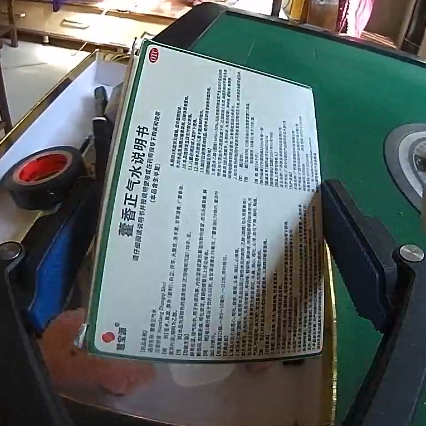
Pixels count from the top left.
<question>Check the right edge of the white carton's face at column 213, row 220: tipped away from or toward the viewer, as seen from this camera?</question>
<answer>Away from the viewer</answer>
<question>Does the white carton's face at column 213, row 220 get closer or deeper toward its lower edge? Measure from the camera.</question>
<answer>Closer</answer>
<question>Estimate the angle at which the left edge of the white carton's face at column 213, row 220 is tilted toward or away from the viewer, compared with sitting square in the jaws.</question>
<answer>Toward the viewer by 20°</answer>
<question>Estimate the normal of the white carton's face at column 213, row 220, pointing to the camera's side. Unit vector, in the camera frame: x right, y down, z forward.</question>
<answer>x=0.36, y=-0.22, z=-0.91</answer>
